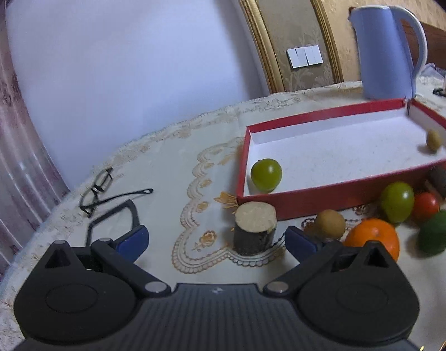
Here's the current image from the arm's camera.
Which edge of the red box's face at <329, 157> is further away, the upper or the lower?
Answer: upper
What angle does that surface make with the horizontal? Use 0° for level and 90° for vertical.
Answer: 1 degree
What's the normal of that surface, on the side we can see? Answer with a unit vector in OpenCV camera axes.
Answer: [-0.31, -0.81, -0.50]
